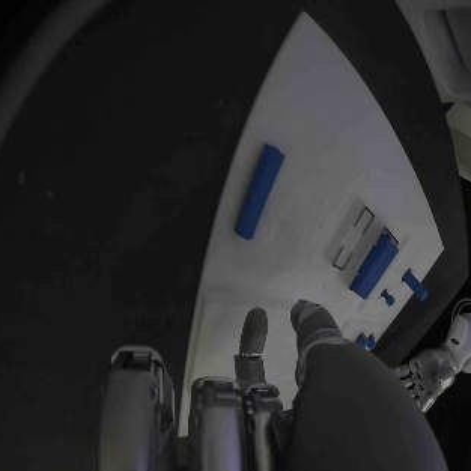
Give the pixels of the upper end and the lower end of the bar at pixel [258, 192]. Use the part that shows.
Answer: [276, 147] and [242, 237]
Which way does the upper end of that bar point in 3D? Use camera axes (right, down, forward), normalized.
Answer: x=0.35, y=-0.90, z=-0.26
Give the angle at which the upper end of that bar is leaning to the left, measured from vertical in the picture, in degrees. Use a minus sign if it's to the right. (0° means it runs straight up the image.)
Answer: -21
